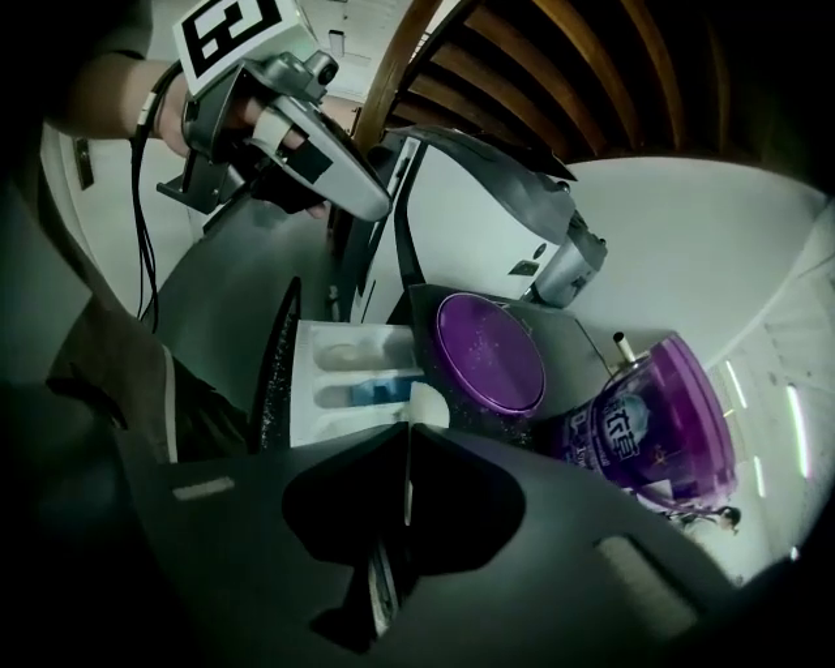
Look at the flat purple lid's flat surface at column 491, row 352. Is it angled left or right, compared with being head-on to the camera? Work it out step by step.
Normal (right, down, forward): (0.39, -0.56, -0.73)
Result: right

